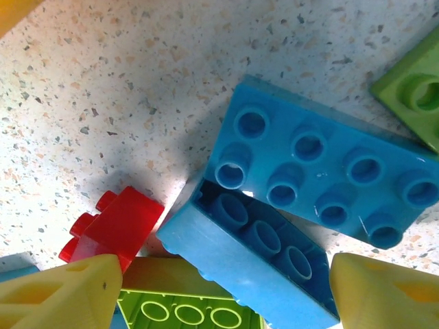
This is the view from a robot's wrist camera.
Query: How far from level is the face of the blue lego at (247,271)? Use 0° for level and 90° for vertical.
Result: 3 deg.
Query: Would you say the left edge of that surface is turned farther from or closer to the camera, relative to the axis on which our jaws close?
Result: Farther.
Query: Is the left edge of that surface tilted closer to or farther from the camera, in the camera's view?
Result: Farther.
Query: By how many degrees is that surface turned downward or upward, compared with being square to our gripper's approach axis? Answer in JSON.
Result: {"direction": "down", "degrees": 3}
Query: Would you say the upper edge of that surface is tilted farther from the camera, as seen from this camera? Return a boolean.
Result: False
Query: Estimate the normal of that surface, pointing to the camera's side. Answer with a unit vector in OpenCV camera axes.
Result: x=-0.22, y=0.47, z=-0.85
